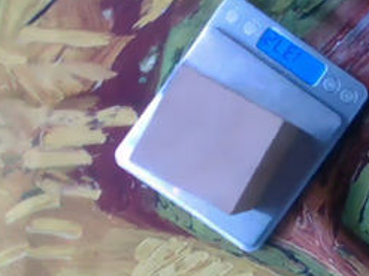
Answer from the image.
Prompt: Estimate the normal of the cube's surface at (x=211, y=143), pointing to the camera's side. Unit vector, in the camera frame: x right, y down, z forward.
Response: (-0.29, -0.04, -0.96)

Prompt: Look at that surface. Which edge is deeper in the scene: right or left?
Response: The left edge.

